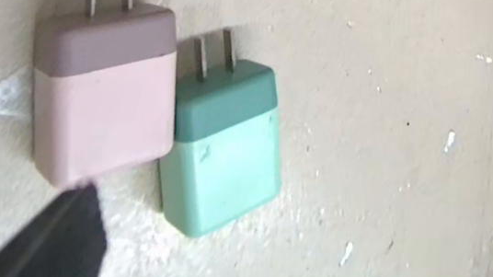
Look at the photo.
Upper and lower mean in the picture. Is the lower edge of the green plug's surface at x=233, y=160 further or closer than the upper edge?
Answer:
further
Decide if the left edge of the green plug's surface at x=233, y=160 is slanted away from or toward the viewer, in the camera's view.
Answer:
toward
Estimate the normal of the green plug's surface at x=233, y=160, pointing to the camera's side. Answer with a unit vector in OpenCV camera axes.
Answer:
(0.53, 0.27, -0.80)
